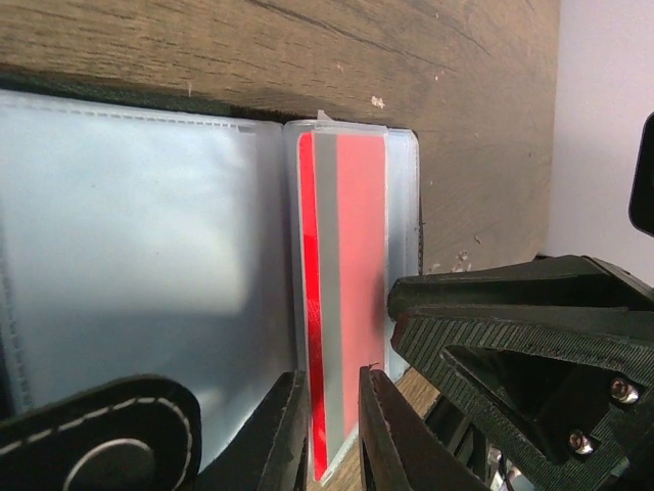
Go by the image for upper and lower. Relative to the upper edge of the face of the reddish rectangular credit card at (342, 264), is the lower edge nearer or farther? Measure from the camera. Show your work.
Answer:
Normal (right, down, forward): [0.86, 0.08, -0.51]
Result: farther
